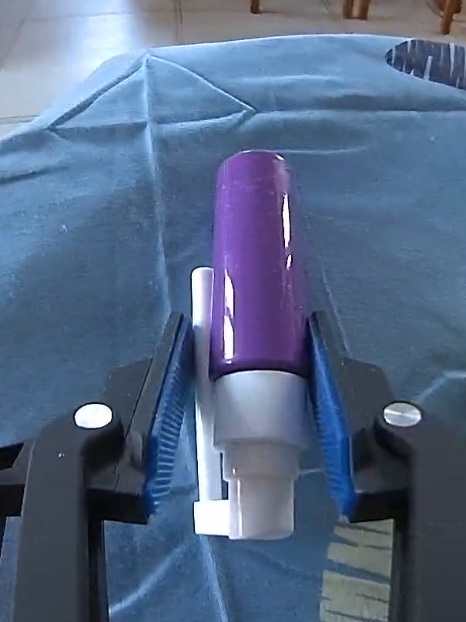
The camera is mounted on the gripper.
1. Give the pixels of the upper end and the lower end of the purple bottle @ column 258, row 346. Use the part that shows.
column 253, row 151 and column 263, row 538
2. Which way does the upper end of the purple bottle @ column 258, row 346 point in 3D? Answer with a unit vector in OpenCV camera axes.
x=0.01, y=-0.86, z=0.51
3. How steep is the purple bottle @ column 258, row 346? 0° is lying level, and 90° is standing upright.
4°
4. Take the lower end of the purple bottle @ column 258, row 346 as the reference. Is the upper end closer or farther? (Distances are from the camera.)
farther
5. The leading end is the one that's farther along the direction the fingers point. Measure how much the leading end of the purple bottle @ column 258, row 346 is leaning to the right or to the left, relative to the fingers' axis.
1° left
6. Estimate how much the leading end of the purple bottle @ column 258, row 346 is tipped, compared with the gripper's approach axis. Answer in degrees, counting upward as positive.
32
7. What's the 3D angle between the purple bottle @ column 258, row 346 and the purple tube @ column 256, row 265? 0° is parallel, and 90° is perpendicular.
1°
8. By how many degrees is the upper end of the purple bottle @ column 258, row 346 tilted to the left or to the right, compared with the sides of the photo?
1° left
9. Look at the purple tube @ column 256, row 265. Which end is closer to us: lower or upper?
lower
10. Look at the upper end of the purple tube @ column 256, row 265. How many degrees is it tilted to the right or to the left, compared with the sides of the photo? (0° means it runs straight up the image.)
3° left
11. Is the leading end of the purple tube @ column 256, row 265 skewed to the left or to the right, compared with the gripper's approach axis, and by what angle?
2° left
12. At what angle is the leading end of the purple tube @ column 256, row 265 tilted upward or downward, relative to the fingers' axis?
31° up
